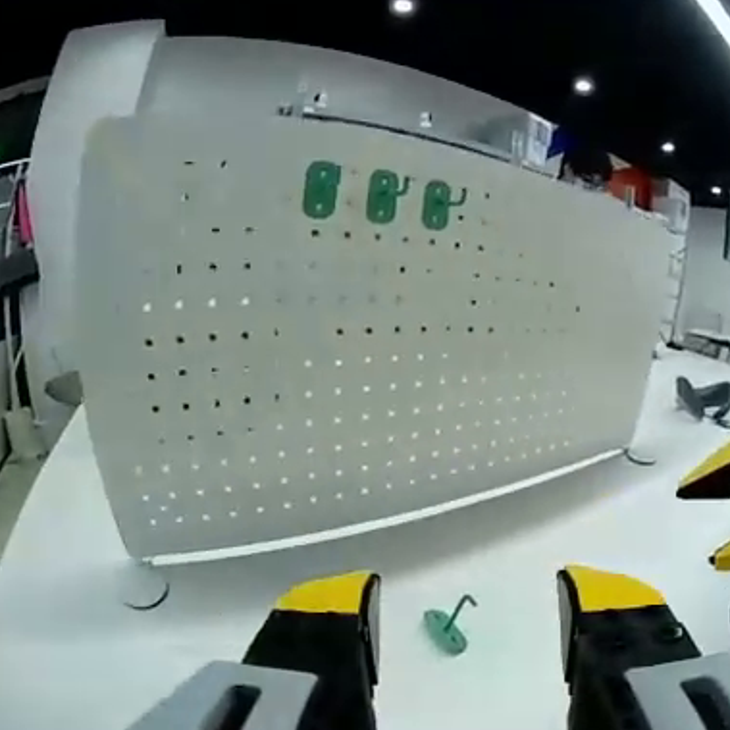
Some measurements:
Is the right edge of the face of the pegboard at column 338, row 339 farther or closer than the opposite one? farther
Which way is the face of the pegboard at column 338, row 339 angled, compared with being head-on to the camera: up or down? down
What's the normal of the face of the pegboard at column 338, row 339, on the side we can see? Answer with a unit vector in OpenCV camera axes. (0.36, 0.27, -0.89)
